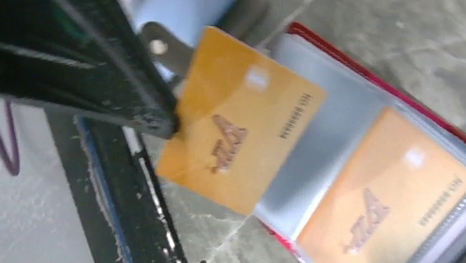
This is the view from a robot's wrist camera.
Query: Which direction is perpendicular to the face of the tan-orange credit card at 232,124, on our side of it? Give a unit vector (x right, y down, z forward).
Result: (-0.23, 0.52, -0.82)
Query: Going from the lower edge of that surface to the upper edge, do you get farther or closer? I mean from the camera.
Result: closer
